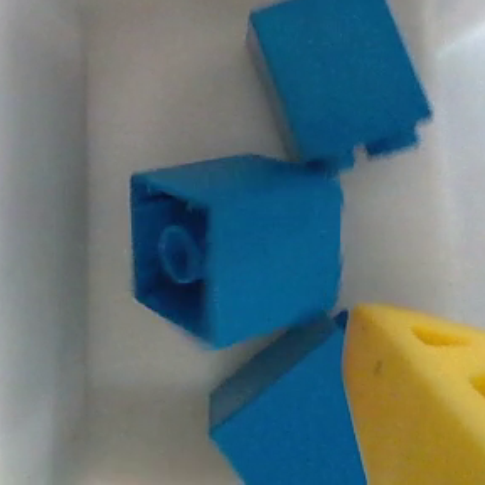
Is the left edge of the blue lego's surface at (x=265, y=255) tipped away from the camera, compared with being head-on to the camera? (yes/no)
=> No
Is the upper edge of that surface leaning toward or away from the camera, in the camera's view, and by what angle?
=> Toward by 7 degrees
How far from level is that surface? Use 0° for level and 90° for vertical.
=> 5 degrees
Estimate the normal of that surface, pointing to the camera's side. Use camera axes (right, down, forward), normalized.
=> (0.11, 0.10, -0.99)
